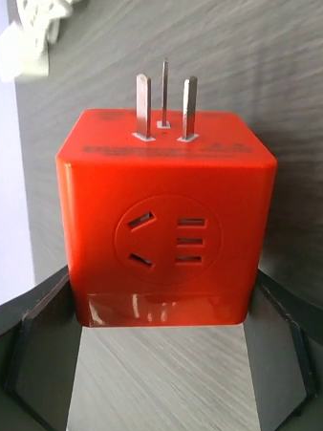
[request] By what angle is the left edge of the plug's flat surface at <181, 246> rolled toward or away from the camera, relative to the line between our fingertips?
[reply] Toward the camera by 4 degrees
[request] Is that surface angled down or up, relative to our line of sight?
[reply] Down
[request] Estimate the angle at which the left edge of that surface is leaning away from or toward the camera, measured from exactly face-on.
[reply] Toward the camera by 6 degrees
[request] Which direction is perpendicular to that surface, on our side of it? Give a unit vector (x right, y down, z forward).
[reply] (0.04, 0.48, -0.87)
